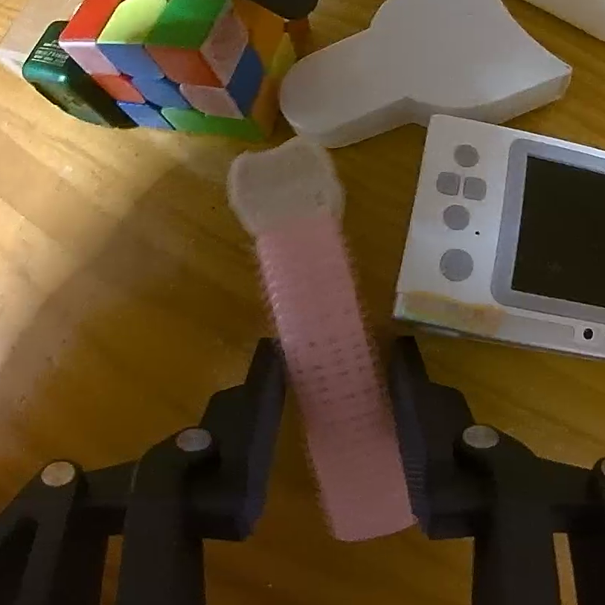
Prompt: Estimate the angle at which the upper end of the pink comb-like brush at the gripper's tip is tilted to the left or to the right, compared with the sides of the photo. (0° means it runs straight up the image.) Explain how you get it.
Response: Ends: upper (274, 143); lower (375, 537)
Result: 14 degrees to the left

